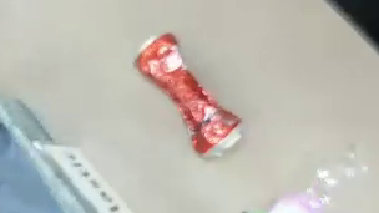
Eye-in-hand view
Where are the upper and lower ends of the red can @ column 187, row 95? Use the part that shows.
column 146, row 41 and column 227, row 149
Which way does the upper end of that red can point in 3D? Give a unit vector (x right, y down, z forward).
(-0.58, -0.78, 0.25)
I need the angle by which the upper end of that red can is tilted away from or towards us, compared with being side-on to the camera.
away by 16 degrees
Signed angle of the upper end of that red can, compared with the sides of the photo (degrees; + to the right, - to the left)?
-37
